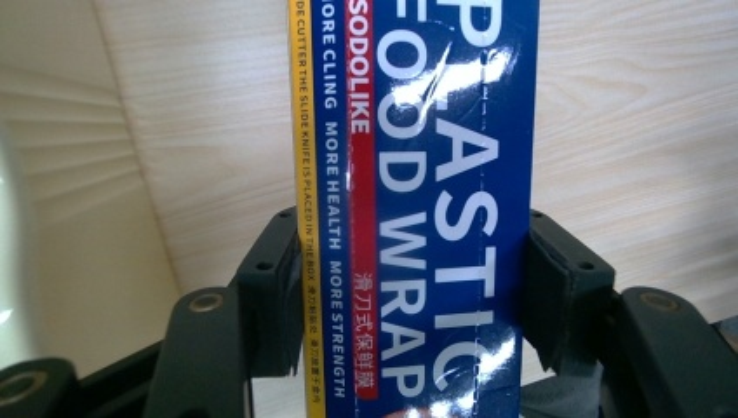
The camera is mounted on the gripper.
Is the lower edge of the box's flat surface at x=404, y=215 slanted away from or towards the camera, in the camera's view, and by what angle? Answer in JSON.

{"direction": "away", "degrees": 8}

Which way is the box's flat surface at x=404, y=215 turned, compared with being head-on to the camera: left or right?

Right

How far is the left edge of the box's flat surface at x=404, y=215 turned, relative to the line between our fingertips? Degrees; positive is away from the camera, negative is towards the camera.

-4

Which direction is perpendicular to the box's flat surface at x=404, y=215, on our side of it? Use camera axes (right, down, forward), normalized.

[0.07, 0.12, -0.99]

